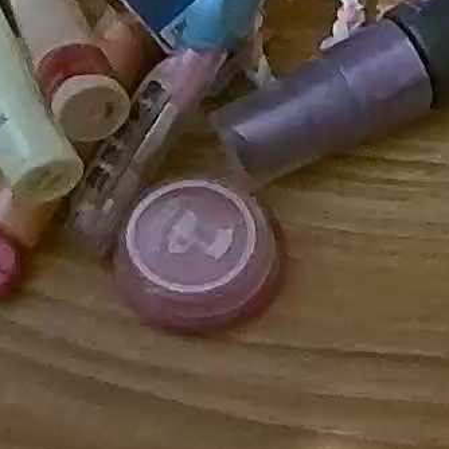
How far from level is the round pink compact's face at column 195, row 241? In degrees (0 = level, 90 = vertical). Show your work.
Normal (right, down, forward): (-0.05, -0.23, -0.97)
Up: (-0.07, -0.37, -0.93)
Result: 8 degrees
